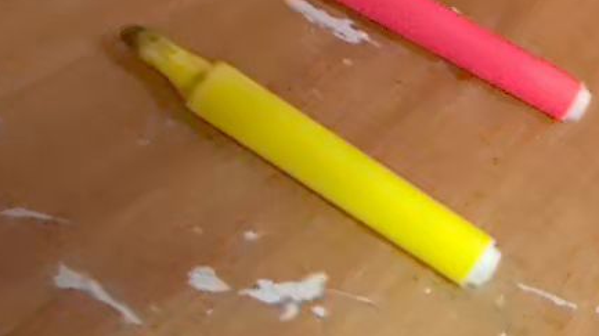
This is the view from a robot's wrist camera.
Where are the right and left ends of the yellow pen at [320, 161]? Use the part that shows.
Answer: [493, 274] and [125, 34]
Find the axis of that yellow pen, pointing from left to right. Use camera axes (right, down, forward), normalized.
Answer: (0.80, 0.58, -0.13)
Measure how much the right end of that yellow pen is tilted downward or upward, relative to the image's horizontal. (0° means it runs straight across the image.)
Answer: Down by 33 deg
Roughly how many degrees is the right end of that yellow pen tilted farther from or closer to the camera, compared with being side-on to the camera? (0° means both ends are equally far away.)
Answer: Closer by 7 deg
